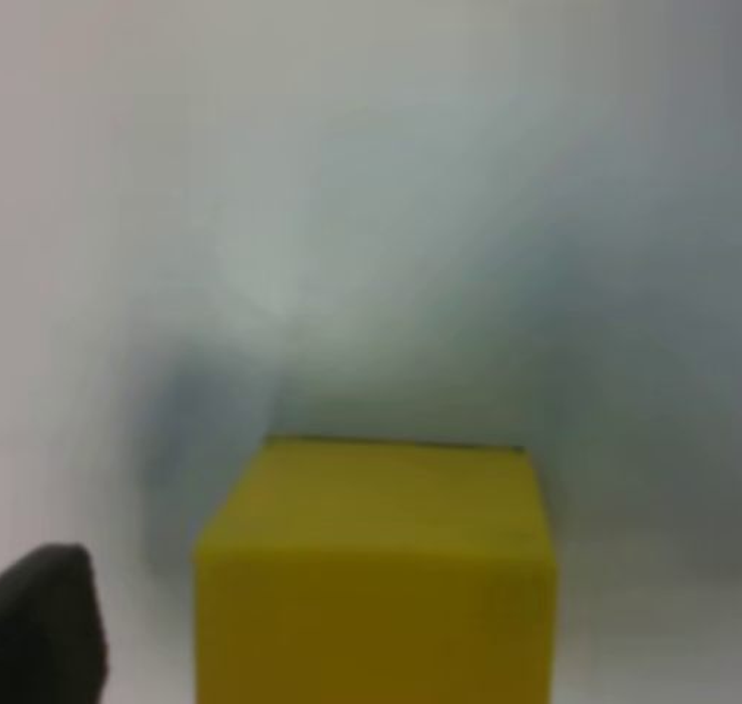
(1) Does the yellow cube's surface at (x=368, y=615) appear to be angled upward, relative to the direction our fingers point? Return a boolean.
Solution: true
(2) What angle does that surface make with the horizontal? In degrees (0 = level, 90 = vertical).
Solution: 4 degrees
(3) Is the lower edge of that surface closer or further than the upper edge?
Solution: further
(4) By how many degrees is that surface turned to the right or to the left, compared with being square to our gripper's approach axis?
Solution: 2 degrees left
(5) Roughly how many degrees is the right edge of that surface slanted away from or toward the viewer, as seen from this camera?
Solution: 3 degrees toward
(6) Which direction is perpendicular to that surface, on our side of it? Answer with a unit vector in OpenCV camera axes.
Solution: [-0.05, 0.11, -0.99]
